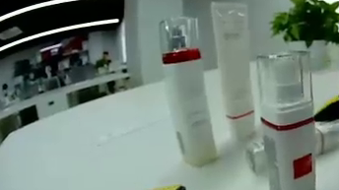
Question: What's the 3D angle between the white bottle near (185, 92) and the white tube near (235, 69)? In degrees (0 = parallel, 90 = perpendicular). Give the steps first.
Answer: Ends: upper (178, 17); lower (201, 165)
Axis, lower to upper (right, down, forward): (-0.17, -0.98, -0.13)
Other ends: upper (231, 0); lower (243, 138)
Other axis, lower to upper: (-0.16, -0.98, -0.14)
Result: 1 degree

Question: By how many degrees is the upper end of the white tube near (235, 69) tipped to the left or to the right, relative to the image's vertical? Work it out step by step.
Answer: Ends: upper (231, 0); lower (243, 138)
Result: 5 degrees left

